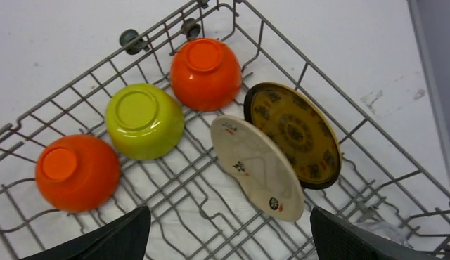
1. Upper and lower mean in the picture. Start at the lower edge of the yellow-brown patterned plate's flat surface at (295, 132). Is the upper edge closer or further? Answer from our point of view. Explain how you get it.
Normal (right, down, forward): [-0.75, 0.52, -0.40]
Result: Closer.
